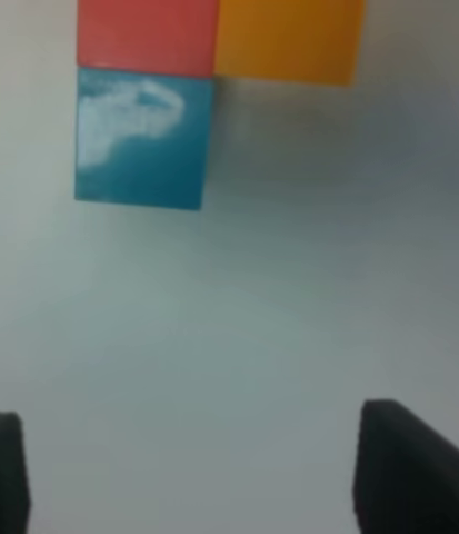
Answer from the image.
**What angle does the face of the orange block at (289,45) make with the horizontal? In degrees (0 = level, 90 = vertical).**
0°.

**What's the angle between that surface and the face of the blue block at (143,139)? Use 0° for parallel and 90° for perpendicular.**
1°.

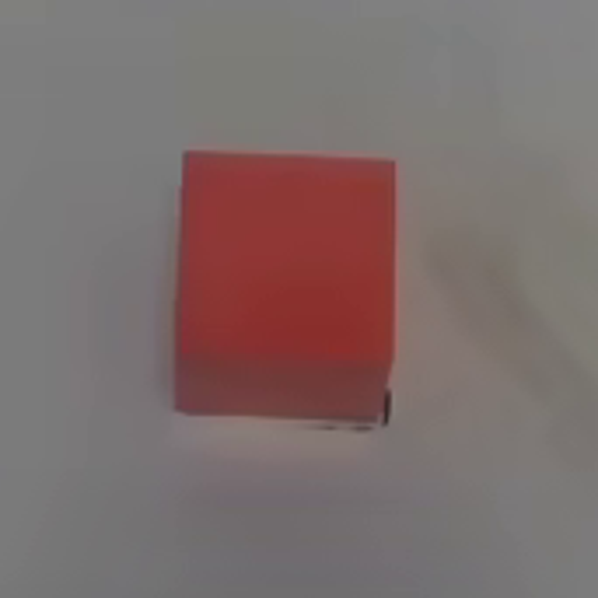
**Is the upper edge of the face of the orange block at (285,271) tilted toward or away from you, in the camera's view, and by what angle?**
20° away.

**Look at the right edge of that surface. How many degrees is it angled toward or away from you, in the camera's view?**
1° away.

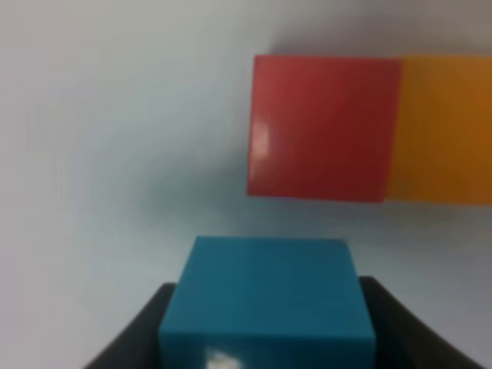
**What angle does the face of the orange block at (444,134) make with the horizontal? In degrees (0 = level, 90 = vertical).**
3°.

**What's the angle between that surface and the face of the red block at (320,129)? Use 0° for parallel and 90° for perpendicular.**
2°.

